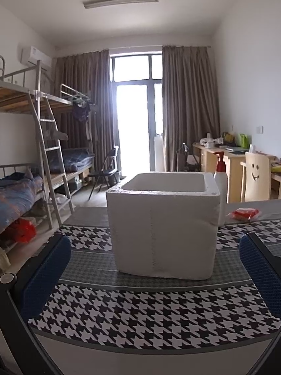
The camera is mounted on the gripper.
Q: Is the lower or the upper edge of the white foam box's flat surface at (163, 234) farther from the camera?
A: lower
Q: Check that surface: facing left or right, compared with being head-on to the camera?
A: left
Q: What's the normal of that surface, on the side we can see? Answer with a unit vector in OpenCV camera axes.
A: [-0.24, 0.28, -0.93]
